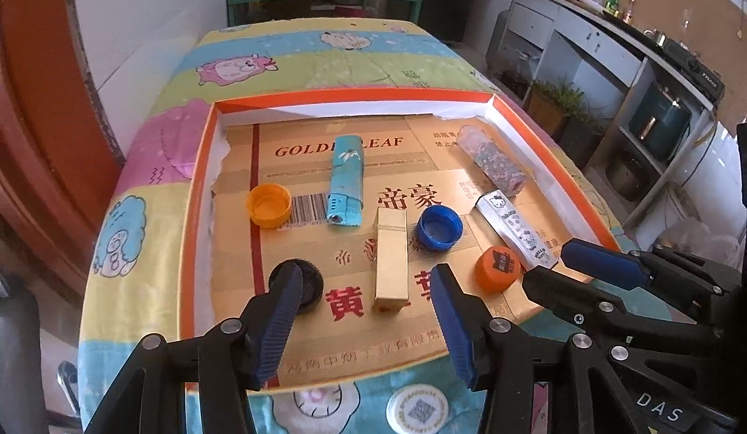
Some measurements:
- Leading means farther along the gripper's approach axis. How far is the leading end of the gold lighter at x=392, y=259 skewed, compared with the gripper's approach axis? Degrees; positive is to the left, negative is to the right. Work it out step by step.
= Ends: upper x=392, y=207; lower x=391, y=311
Axis, lower to upper (right, down, forward): x=0.03, y=-0.81, z=0.58
Fingers: x=-0.03, y=-0.34, z=0.94
Result: -3
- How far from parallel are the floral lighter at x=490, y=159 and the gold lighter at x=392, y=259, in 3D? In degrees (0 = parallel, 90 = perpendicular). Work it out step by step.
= Ends: lower x=519, y=192; upper x=460, y=128
Axis, upper to lower (right, down, forward): x=0.38, y=0.75, z=-0.54
Other ends: upper x=392, y=207; lower x=391, y=311
Other axis, lower to upper: x=0.03, y=-0.81, z=0.58
Result: 25°.
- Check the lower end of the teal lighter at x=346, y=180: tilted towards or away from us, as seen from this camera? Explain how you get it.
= Ends: lower x=343, y=226; upper x=350, y=135
Axis, upper to lower (right, down, forward): x=0.00, y=0.81, z=-0.59
Result: Towards us.
